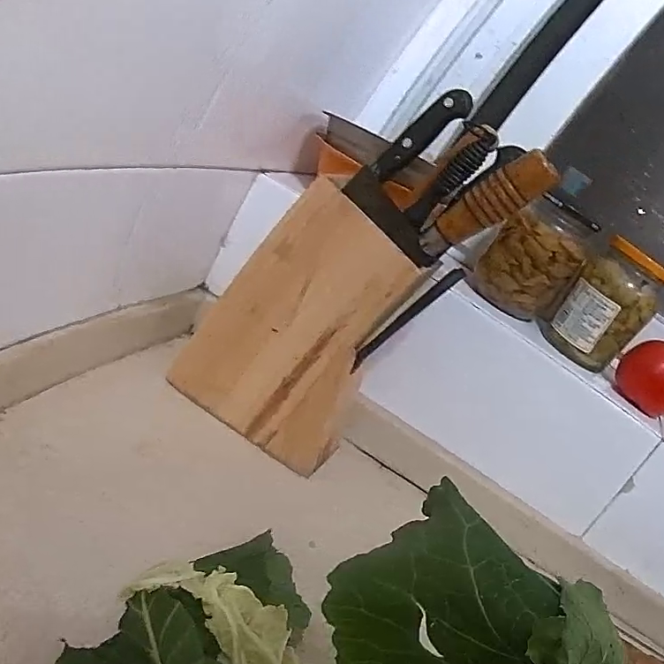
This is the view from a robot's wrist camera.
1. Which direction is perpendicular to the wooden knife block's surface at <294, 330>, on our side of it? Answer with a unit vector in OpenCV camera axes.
[-0.36, 0.20, -0.91]
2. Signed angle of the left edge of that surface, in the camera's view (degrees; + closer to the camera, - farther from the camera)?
-25
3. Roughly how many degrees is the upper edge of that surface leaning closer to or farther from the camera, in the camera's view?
12 deg closer to the camera
